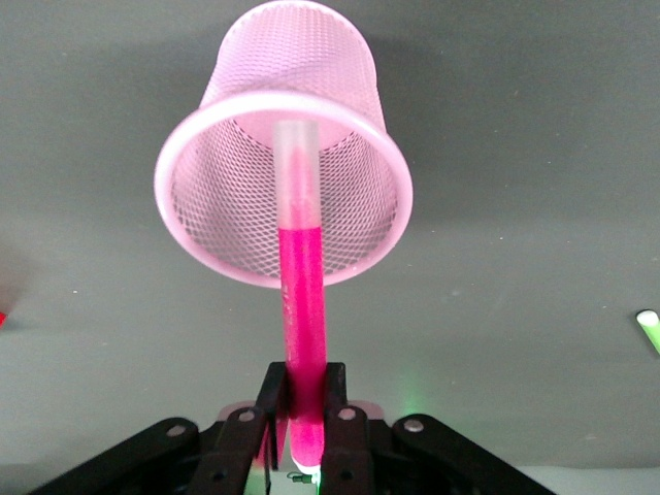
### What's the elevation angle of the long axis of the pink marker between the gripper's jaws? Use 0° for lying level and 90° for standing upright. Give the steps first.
Ends: lower (310, 473); upper (297, 120)
Axis, upper to lower (right, down, forward): (0.02, 0.98, 0.18)
Up: (0.01, 0.73, -0.68)
Result: 37 deg

